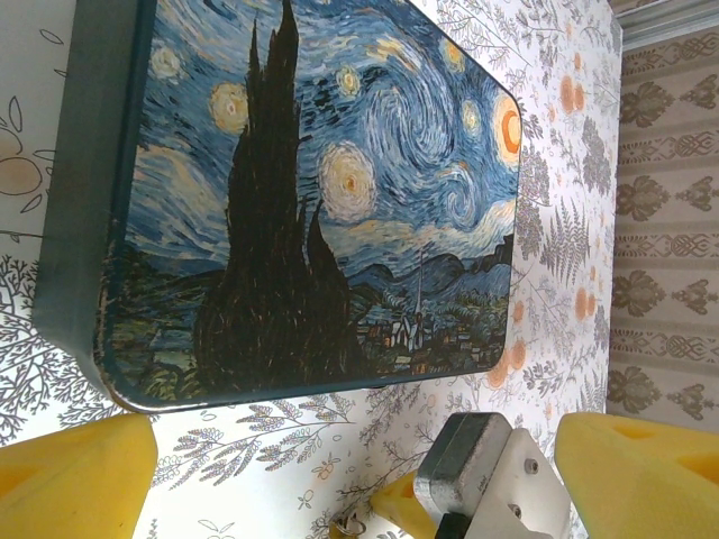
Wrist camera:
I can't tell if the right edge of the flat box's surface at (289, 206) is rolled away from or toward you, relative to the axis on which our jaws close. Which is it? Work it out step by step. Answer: Normal (right, down, forward): (0.72, 0.03, -0.70)
Line between the fingertips: (1.00, -0.02, -0.02)
Result: away
